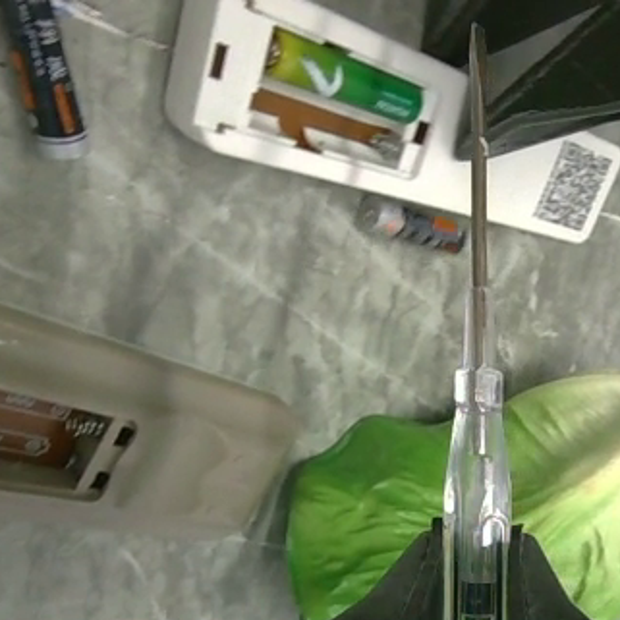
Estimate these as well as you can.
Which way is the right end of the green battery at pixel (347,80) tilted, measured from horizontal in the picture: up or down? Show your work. Ends: right (421,108); left (268,52)
Result: Down.
